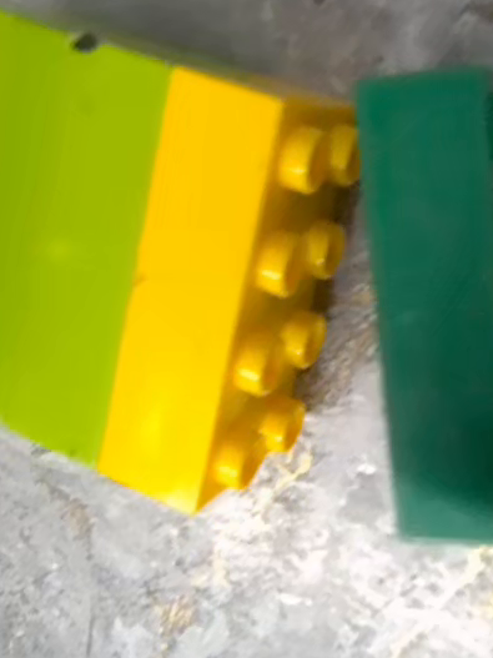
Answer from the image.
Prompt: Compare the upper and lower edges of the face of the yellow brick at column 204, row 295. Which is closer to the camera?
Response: The upper edge

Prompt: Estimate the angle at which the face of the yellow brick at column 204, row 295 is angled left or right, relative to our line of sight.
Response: Left by 30°

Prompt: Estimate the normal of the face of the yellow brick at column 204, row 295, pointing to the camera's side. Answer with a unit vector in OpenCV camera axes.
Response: x=-0.46, y=0.20, z=-0.87

